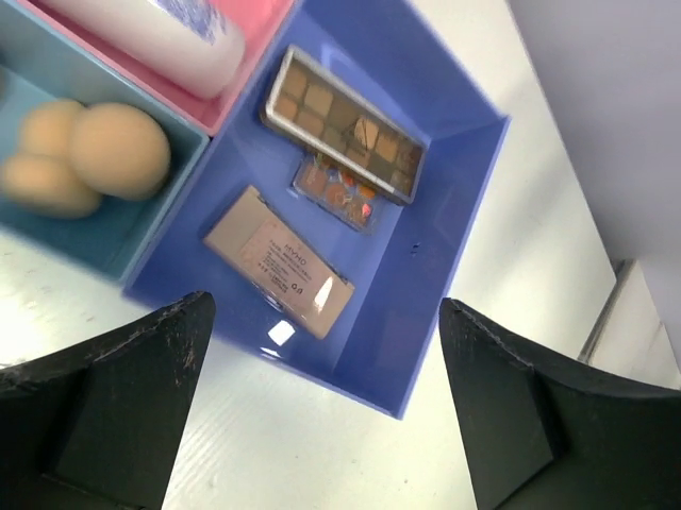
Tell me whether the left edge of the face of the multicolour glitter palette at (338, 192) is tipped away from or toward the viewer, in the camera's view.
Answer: toward the viewer
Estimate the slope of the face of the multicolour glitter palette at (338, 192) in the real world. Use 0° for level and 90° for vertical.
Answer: 2°
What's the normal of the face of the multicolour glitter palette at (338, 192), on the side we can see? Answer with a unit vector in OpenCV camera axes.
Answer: [0.57, 0.05, -0.82]
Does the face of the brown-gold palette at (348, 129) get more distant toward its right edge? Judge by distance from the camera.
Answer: yep
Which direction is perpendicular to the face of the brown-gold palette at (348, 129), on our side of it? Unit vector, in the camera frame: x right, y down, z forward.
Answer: [0.58, -0.02, -0.81]
